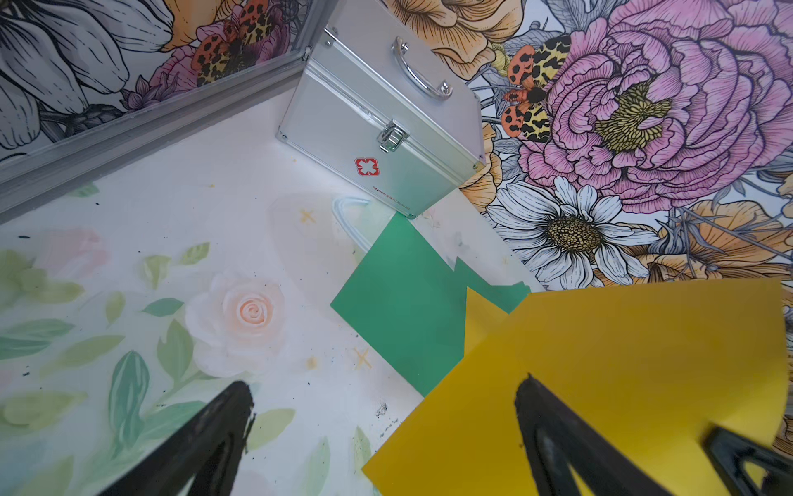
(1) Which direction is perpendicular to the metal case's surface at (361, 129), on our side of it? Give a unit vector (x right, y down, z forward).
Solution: (-0.11, 0.83, -0.54)
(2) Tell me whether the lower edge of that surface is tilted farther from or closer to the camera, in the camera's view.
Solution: Farther from the camera.
